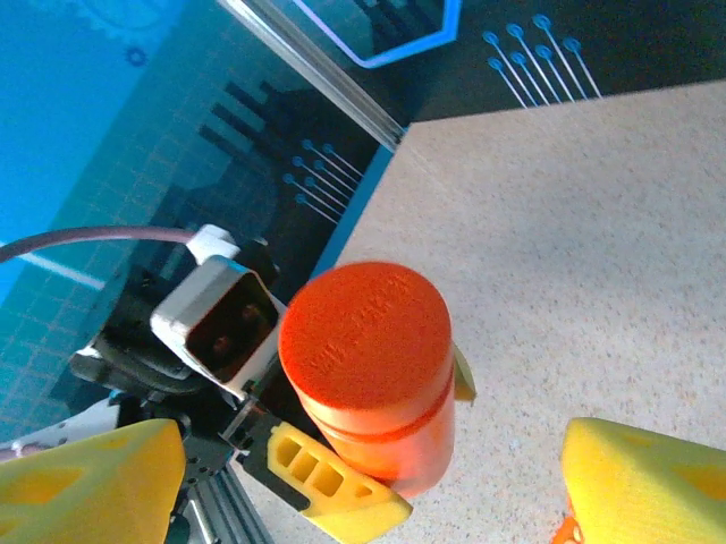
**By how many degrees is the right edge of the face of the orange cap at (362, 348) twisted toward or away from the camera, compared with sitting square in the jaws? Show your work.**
Normal (right, down, forward): [-0.11, -0.55, -0.83]
Line between the fingertips: [1.00, -0.01, -0.01]
Result: 5 deg toward the camera

